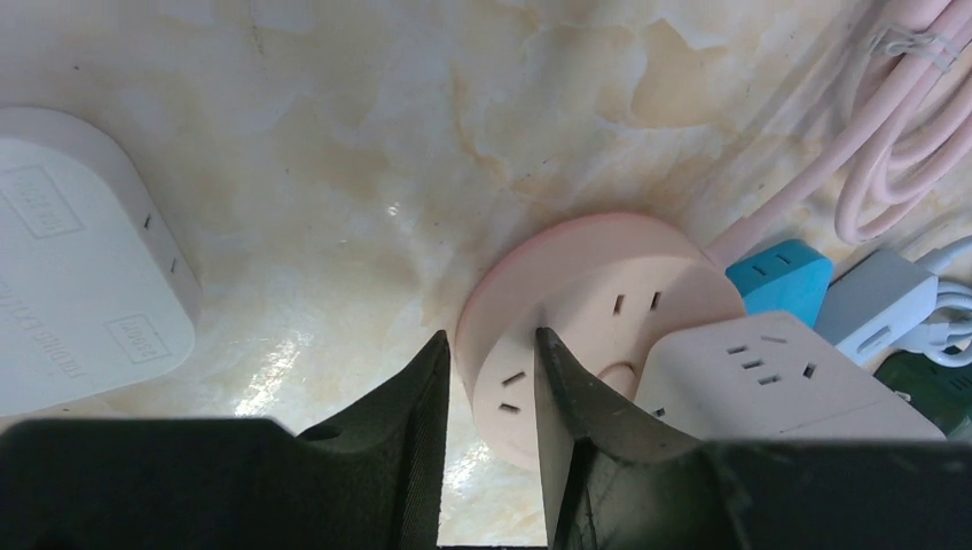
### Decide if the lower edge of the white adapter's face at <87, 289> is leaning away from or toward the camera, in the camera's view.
Away.

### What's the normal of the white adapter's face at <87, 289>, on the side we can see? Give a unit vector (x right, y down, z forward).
x=0.34, y=0.59, z=-0.74

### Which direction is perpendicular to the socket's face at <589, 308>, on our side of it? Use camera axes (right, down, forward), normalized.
x=0.23, y=0.55, z=-0.81

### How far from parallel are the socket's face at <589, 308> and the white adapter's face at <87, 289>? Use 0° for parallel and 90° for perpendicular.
8 degrees.

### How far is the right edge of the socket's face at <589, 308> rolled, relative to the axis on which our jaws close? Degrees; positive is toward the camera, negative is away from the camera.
-14

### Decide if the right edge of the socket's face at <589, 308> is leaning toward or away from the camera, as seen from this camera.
Away.

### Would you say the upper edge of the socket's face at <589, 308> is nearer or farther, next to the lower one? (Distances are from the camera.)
Nearer.

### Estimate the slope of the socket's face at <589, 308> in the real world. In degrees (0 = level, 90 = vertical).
8 degrees.

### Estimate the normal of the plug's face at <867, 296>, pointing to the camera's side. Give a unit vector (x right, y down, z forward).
x=-0.56, y=-0.53, z=-0.64

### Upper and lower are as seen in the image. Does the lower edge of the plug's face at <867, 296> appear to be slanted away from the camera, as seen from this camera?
No.

